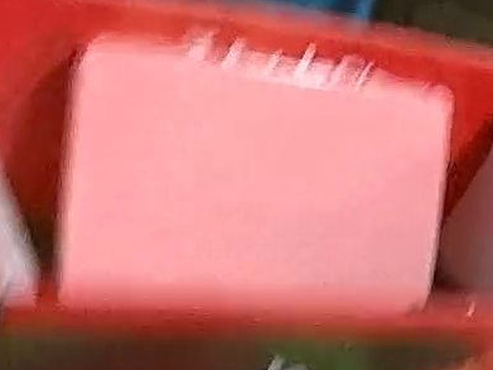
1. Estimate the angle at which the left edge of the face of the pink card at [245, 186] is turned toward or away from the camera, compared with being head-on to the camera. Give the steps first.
Normal (right, down, forward): [0.40, 0.06, -0.91]
Result: 24° toward the camera
